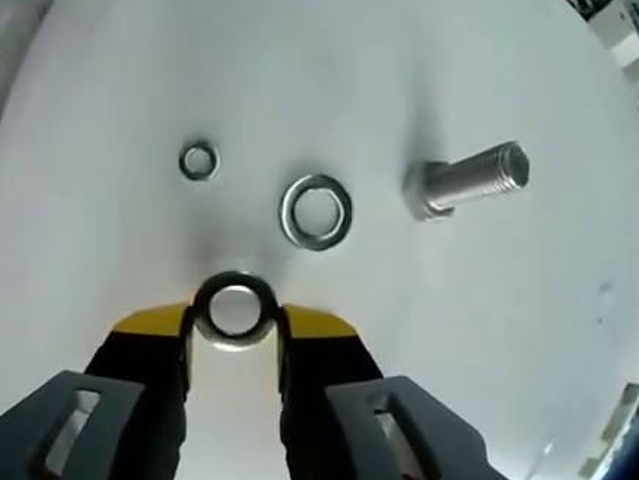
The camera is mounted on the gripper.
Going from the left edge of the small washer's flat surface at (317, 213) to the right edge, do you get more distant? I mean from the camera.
yes

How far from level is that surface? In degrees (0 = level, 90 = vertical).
0 degrees

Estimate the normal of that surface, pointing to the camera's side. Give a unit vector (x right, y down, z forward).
x=0.28, y=-0.01, z=-0.96

